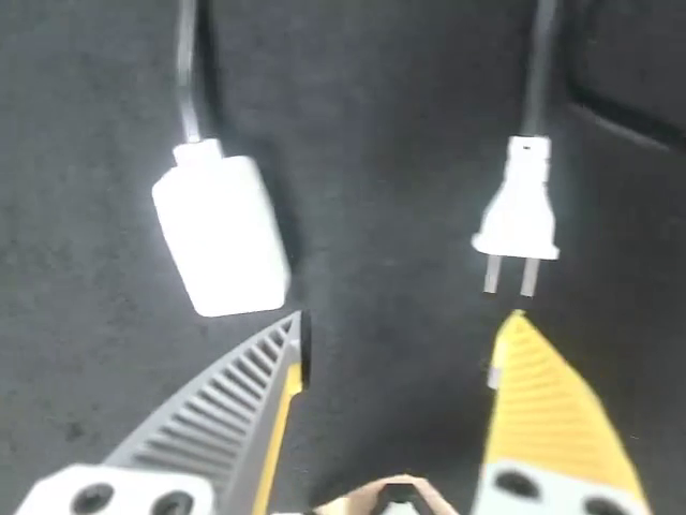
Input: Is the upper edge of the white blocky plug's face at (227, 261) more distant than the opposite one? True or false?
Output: False
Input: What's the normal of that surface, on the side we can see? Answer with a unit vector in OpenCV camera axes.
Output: (-0.02, 0.45, -0.89)
